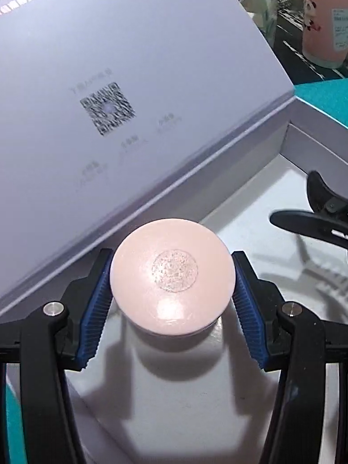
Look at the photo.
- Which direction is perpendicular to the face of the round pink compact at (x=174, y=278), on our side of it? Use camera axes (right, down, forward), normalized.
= [0.03, -0.47, -0.88]
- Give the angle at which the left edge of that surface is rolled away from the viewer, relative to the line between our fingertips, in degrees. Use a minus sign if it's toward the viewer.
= 0
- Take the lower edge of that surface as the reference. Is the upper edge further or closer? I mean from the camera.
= further
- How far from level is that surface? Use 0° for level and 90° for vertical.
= 8°
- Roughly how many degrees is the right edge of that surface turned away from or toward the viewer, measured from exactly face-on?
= 2° away from the viewer
